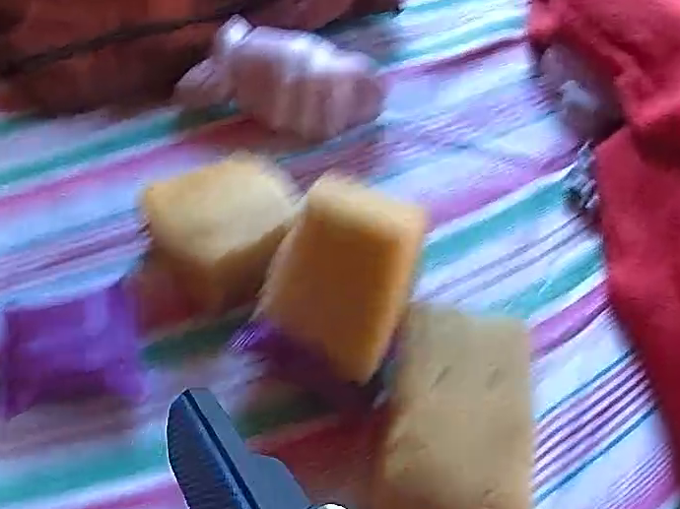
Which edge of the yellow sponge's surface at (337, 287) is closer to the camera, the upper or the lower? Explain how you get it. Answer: Normal (right, down, forward): [-0.32, 0.34, -0.89]
Result: upper
